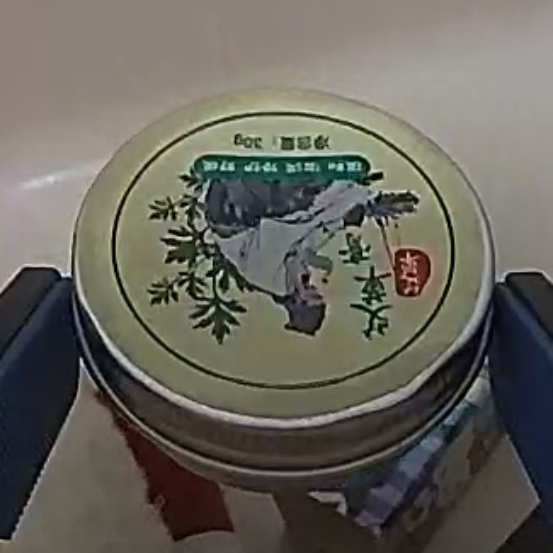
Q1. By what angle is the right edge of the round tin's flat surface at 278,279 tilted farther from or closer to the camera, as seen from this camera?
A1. closer by 2 degrees

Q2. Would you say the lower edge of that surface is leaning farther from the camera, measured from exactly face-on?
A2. nope

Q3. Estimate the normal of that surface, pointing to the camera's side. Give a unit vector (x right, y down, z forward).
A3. (-0.03, -0.56, -0.83)

